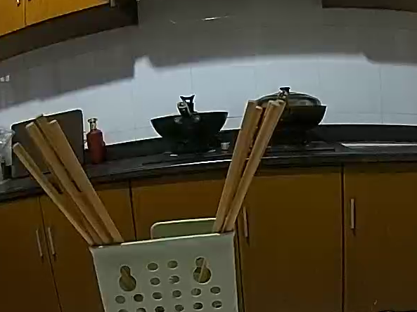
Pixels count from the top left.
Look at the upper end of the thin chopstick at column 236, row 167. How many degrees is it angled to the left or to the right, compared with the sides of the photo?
18 deg right.
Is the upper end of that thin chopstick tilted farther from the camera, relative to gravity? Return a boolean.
False
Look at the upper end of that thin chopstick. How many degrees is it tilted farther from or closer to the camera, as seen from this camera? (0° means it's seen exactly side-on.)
21 deg closer.
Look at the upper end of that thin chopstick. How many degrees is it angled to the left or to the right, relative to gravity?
20 deg right.
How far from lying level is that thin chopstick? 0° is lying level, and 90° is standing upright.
64 deg.
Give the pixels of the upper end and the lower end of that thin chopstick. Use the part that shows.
column 257, row 102 and column 216, row 232
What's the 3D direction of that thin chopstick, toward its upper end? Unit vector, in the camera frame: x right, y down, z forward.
[0.24, -0.91, -0.35]
